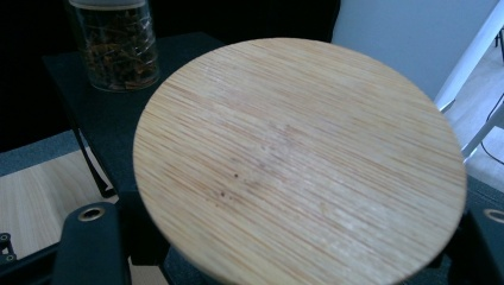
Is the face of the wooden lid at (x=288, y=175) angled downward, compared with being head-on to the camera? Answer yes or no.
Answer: no
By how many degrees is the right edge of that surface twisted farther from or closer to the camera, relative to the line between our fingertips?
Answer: 0°
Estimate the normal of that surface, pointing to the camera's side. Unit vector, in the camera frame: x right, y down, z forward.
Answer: x=0.00, y=-0.61, z=-0.79
